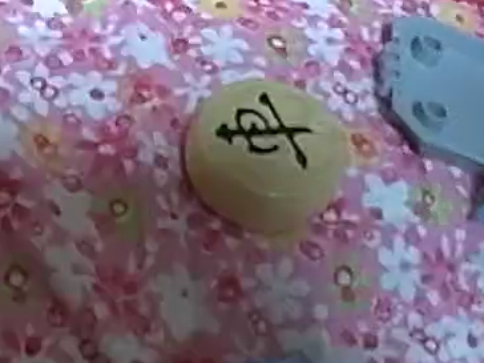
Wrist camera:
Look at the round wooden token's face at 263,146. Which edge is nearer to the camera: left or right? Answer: Left.
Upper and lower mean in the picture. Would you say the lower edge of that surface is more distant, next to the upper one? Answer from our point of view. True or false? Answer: False.
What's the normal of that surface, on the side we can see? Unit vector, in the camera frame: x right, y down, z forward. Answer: (0.20, -0.55, -0.81)
